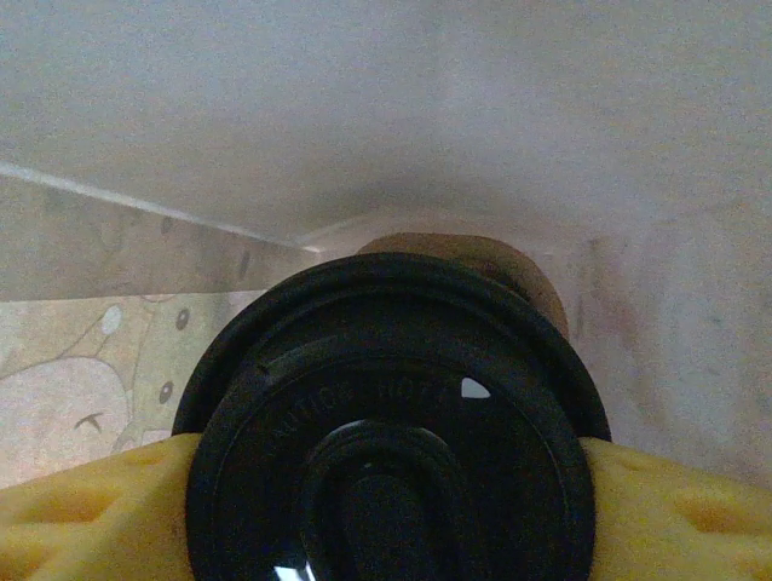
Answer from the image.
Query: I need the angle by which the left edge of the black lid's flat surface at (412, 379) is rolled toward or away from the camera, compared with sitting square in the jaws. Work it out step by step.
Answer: Normal (right, down, forward): x=-0.02, y=0.02, z=-1.00
Line between the fingertips: x=1.00, y=0.01, z=-0.01
Result: 1° away.
